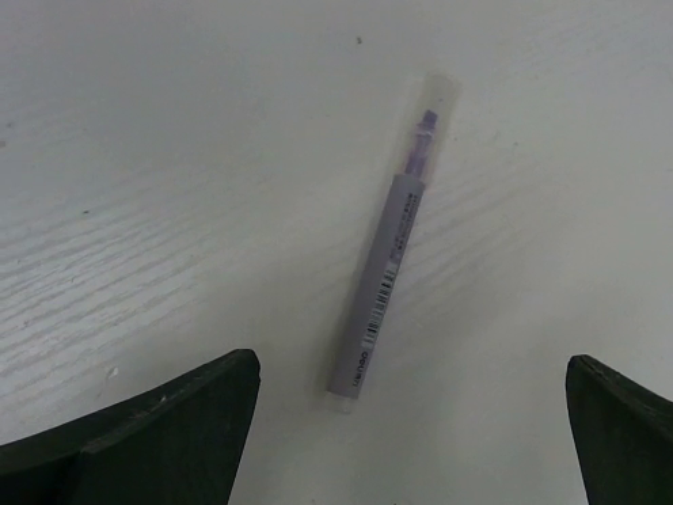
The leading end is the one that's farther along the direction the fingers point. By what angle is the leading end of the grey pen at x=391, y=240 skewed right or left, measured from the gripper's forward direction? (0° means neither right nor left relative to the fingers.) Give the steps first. Ends: upper x=445, y=77; lower x=340, y=396
Axis, lower to upper (right, down, forward): (0.32, -0.94, 0.14)
Fingers: (0.12, -0.71, 0.69)
Result: right by 20°
